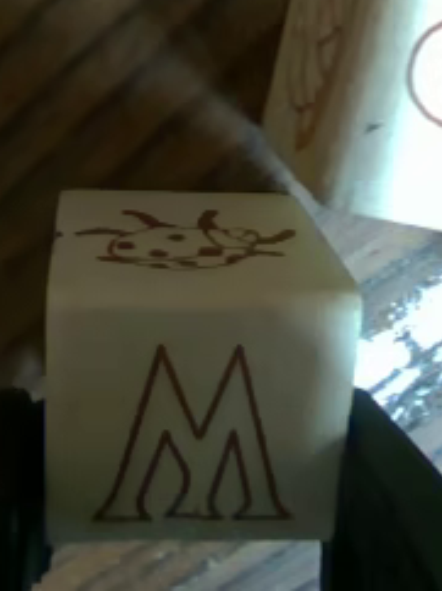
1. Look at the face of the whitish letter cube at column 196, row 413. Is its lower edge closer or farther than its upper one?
farther
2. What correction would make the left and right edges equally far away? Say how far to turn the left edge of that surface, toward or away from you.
turn it 6° away from me
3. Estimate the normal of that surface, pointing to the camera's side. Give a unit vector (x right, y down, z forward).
[0.12, 0.35, -0.93]
